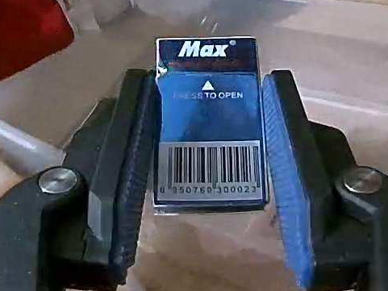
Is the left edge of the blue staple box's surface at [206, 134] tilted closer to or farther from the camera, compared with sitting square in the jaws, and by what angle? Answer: 0 degrees
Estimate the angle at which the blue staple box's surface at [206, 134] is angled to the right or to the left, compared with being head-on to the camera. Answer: 0 degrees
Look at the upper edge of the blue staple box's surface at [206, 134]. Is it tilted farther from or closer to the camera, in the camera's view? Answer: farther from the camera
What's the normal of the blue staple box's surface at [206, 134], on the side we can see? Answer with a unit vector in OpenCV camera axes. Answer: x=-0.01, y=-0.38, z=-0.93
